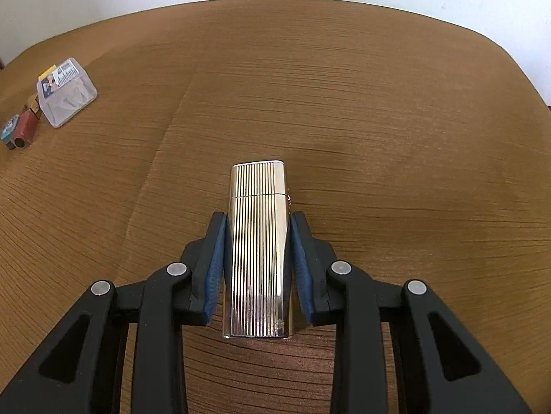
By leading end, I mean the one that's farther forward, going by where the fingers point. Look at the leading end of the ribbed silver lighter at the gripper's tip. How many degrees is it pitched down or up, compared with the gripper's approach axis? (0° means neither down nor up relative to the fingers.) Up by 44°.
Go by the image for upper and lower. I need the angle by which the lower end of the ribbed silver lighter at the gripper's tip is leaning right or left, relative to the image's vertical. 0°.
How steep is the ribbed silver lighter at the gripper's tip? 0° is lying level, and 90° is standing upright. 6°.
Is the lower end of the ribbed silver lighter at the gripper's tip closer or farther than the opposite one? Closer.
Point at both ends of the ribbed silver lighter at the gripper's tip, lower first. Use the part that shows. <258, 338> and <257, 160>
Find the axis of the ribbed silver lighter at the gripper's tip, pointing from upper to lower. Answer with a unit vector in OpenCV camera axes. [0.04, 0.94, -0.34]
